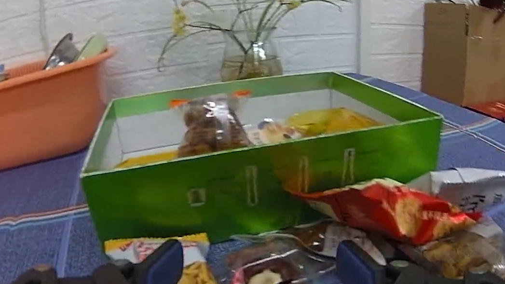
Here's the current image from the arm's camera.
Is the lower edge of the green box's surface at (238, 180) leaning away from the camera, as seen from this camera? yes
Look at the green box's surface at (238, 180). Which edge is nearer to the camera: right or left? left
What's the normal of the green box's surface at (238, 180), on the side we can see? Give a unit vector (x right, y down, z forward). x=0.28, y=0.36, z=-0.89
